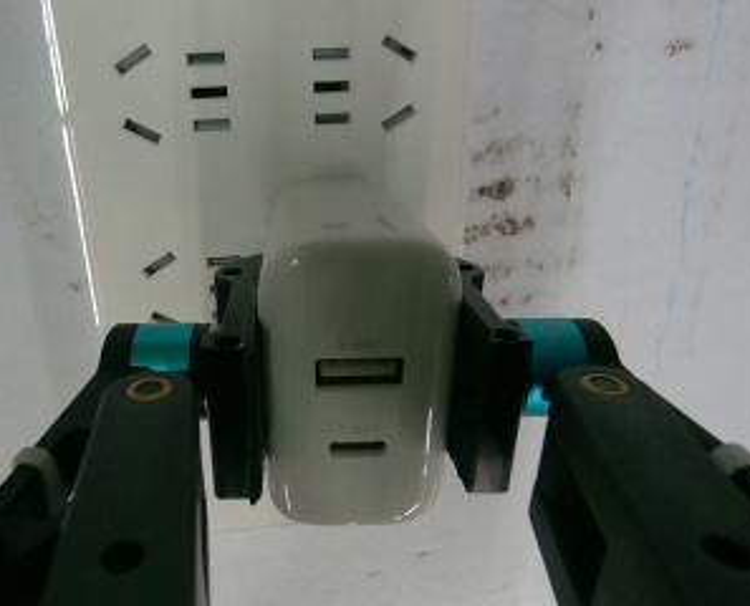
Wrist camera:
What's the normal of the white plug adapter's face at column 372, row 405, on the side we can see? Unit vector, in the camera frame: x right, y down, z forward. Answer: x=0.16, y=0.34, z=-0.93
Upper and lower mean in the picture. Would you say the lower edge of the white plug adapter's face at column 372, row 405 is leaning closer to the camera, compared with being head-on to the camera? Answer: Nope
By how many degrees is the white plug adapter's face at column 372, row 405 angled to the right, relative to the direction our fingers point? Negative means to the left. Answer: 0
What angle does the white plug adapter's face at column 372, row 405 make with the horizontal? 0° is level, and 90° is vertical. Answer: 6 deg
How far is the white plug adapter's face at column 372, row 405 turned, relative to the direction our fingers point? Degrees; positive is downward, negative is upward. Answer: 2
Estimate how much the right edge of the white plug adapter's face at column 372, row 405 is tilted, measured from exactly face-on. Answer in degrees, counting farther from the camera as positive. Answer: 10
